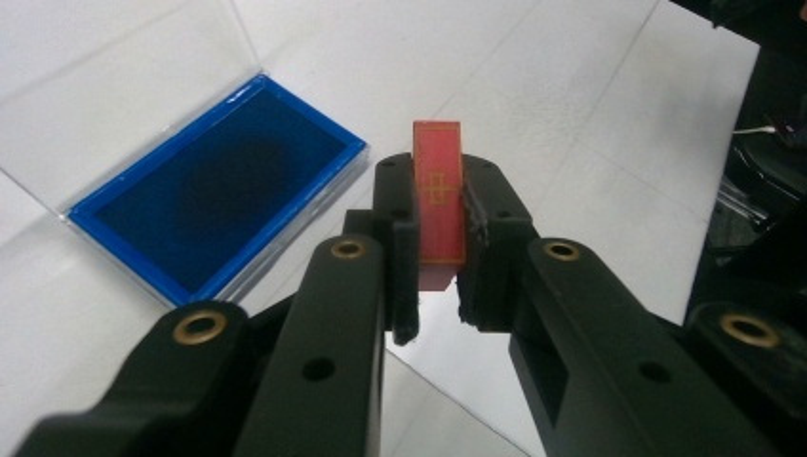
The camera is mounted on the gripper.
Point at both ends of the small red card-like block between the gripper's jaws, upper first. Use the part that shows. (435, 120) and (444, 290)
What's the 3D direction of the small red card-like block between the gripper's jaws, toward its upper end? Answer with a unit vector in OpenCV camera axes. [-0.03, -0.97, 0.24]
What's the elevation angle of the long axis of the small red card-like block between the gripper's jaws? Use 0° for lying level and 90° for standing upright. 13 degrees.
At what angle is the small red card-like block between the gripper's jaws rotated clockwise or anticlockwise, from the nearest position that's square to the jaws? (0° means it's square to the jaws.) Anticlockwise by 2 degrees.
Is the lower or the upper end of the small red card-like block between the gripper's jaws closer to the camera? The lower end.
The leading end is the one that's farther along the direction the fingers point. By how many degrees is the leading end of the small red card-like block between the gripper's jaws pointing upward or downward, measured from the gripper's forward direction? Upward by 59 degrees.
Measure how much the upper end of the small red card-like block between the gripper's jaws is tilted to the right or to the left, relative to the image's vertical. To the left by 3 degrees.
